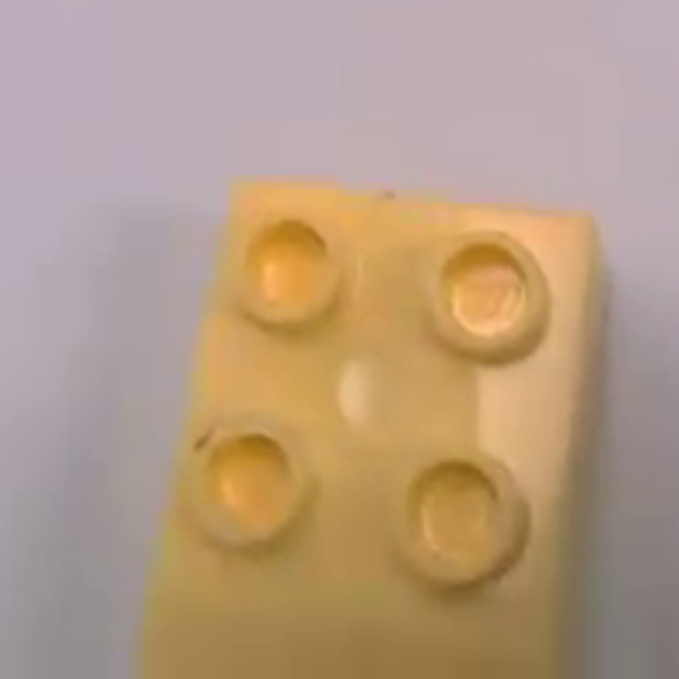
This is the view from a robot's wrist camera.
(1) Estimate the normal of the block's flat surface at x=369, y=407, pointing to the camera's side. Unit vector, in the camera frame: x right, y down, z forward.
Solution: [-0.20, -0.15, -0.97]
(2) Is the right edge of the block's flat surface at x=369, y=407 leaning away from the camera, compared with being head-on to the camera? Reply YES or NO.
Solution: NO
